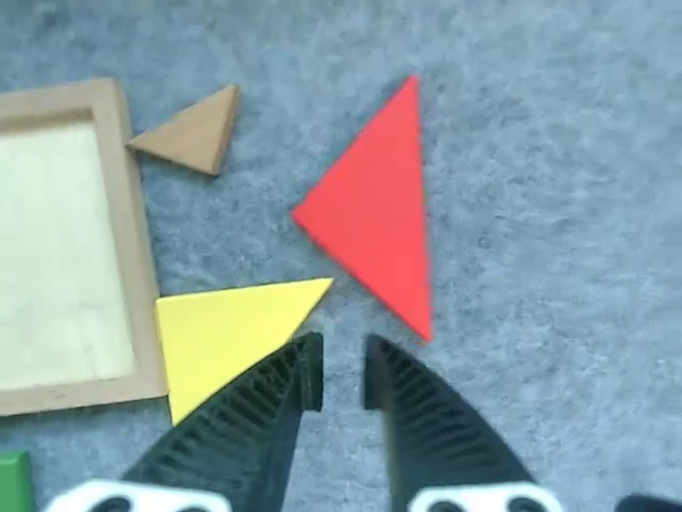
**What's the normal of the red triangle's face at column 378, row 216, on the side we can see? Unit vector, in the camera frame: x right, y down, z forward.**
(-0.11, 0.05, -0.99)

